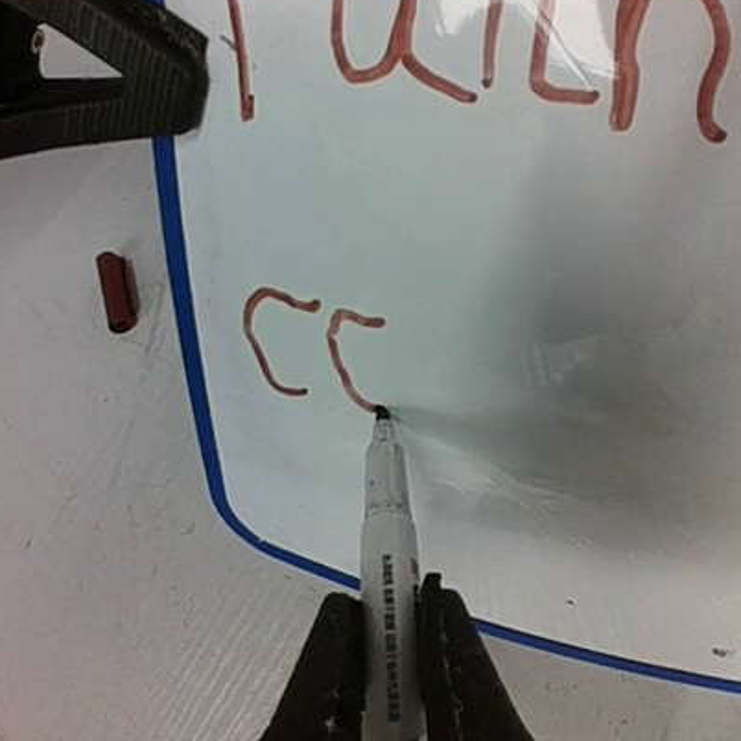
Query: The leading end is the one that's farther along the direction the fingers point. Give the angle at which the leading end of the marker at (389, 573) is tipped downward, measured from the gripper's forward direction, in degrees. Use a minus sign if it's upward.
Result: 1
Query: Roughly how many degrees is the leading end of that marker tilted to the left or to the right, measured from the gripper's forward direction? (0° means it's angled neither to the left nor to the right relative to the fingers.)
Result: to the left by 2°
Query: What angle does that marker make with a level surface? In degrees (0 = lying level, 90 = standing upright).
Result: 34°
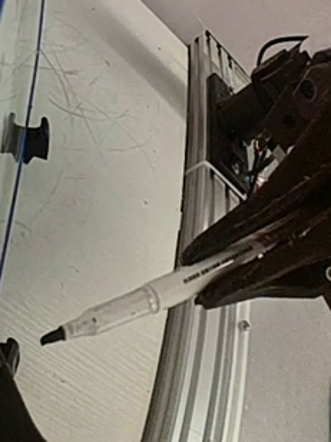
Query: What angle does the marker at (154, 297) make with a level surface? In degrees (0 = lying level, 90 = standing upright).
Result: 29°
